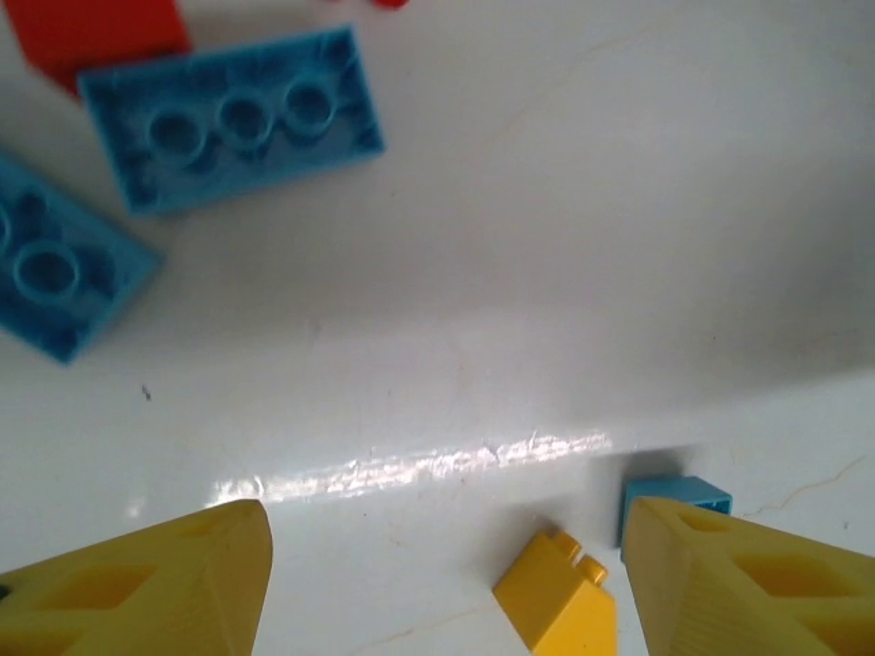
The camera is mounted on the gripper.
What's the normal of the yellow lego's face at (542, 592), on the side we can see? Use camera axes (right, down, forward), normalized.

(-0.73, -0.59, -0.34)

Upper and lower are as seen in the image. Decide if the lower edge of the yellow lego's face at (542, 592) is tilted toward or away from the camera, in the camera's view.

toward

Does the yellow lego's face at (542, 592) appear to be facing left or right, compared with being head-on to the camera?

left

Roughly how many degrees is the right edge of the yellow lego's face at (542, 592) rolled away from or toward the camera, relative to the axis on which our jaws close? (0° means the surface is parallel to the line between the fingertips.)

toward by 46 degrees

